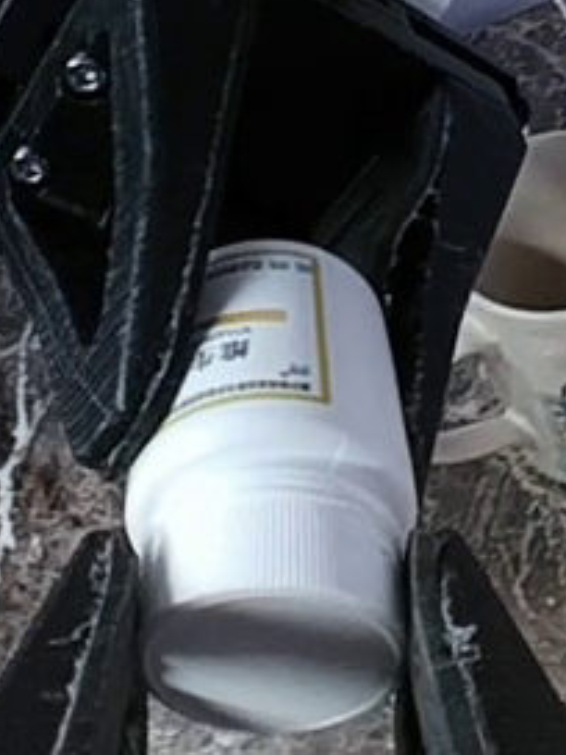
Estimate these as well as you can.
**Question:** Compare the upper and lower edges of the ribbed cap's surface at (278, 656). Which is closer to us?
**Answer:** The upper edge

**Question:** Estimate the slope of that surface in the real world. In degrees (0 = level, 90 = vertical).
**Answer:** 70°

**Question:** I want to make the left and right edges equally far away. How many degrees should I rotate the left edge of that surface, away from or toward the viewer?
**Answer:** Turn it 1° toward the viewer

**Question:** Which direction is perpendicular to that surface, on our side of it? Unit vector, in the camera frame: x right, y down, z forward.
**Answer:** (-0.01, 0.54, -0.84)

